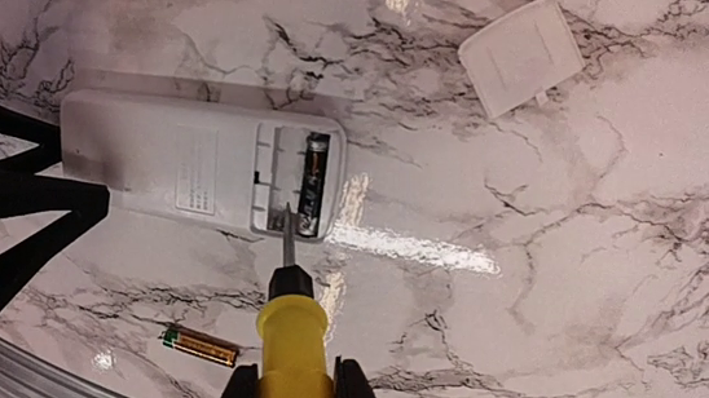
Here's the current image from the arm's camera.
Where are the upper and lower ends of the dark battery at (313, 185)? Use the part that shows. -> (318, 133) and (306, 237)
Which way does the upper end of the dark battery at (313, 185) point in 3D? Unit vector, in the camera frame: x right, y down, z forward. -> (0.14, -0.94, -0.32)
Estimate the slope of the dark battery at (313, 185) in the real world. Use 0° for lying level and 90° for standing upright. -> 3 degrees
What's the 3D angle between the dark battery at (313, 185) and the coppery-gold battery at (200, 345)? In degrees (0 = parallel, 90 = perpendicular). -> 83 degrees
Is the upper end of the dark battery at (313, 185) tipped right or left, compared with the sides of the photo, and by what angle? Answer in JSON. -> {"direction": "right", "degrees": 7}
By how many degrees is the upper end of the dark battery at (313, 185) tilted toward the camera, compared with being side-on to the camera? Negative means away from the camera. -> 18
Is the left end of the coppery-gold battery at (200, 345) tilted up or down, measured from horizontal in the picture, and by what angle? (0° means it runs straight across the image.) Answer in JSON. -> {"direction": "up", "degrees": 18}
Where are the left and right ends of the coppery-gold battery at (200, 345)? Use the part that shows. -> (163, 332) and (237, 357)
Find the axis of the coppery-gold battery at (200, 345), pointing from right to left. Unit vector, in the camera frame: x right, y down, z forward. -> (-0.97, -0.24, -0.06)
